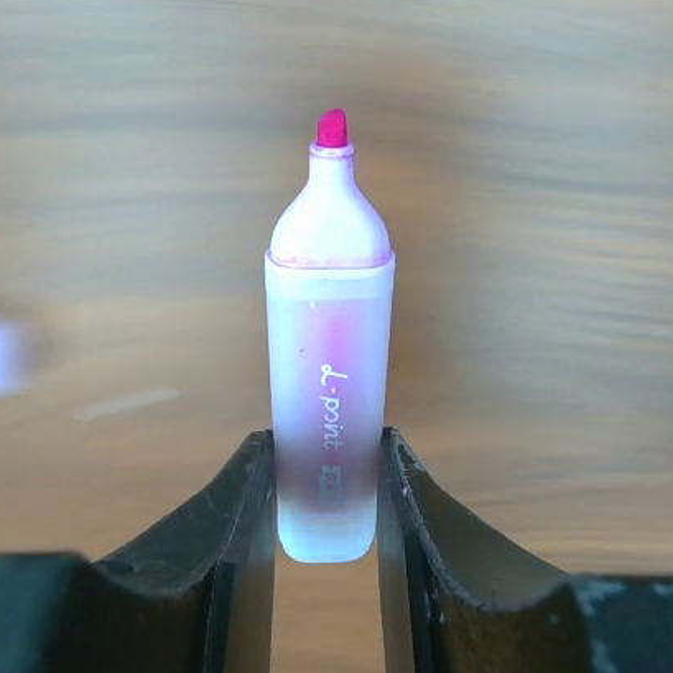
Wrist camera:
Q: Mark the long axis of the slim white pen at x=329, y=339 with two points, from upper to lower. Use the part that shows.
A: x=334, y=110 and x=323, y=562
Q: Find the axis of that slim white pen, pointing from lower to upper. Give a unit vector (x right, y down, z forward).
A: (0.03, -0.89, -0.46)
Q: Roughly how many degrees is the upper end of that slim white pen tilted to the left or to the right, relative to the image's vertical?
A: 1° to the right
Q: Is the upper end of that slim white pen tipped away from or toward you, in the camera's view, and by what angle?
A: 31° toward me
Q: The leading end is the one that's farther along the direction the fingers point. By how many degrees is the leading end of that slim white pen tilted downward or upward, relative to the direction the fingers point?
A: 70° upward
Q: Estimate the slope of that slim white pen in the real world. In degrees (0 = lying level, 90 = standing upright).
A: 7°
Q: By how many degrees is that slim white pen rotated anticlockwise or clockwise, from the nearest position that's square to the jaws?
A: 2° clockwise
